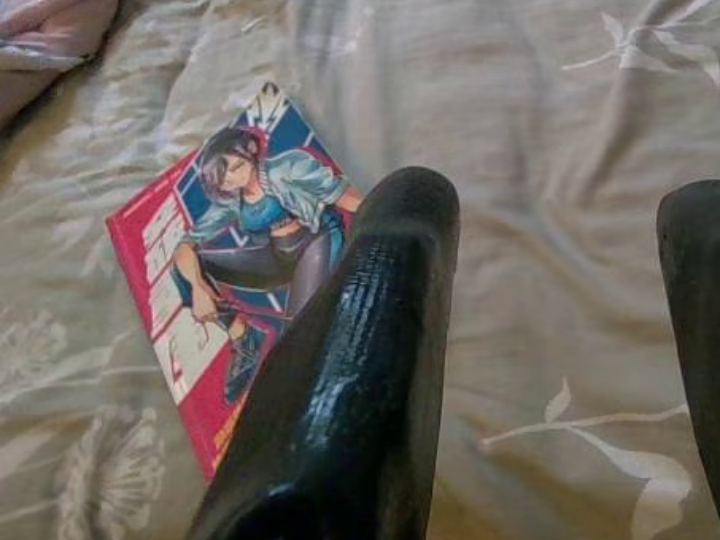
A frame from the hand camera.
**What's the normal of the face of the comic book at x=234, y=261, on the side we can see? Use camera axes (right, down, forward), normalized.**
[-0.49, -0.37, -0.79]

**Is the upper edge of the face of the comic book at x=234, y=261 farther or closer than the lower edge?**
Farther.

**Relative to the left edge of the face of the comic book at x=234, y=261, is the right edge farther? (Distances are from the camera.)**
No.

